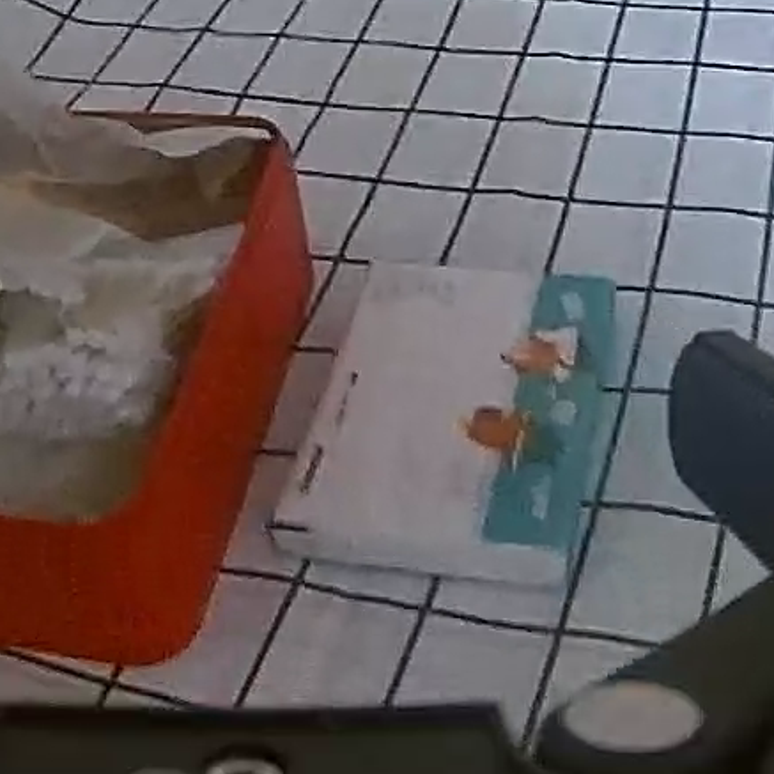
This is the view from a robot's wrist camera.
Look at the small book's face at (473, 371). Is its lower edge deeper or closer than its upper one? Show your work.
Normal (right, down, forward): x=-0.09, y=-0.69, z=-0.72
Result: Closer
